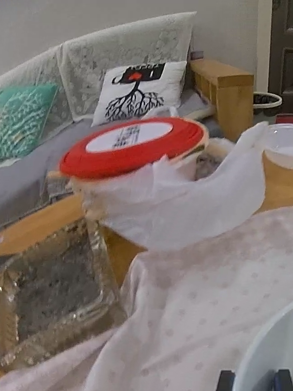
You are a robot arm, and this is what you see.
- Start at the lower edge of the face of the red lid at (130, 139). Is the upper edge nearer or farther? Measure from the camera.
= farther
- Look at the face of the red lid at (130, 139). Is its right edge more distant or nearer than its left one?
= nearer
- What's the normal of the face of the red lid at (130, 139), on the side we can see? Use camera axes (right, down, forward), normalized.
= x=-0.18, y=-0.86, z=-0.47
